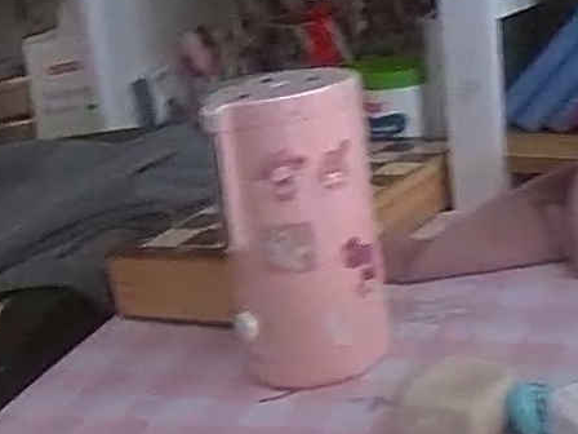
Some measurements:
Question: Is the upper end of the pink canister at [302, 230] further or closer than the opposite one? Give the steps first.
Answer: Ends: upper [282, 73]; lower [327, 387]
Axis, lower to upper (right, down, forward): x=-0.16, y=-0.94, z=-0.29
Result: Closer.

